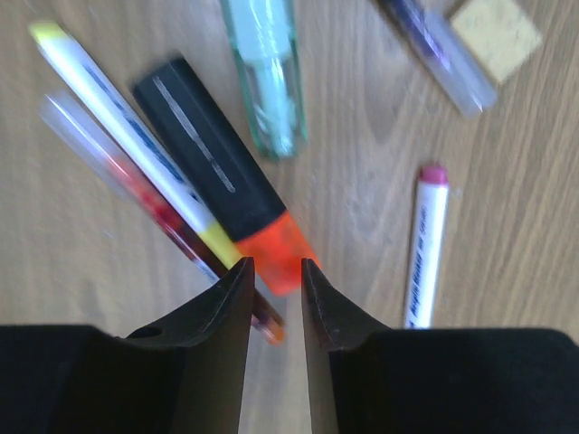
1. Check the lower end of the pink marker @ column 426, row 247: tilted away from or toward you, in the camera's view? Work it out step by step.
Ends: lower column 416, row 330; upper column 435, row 164
Axis, upper to lower (right, down, forward): [0.04, 0.94, 0.35]
Result: Away.
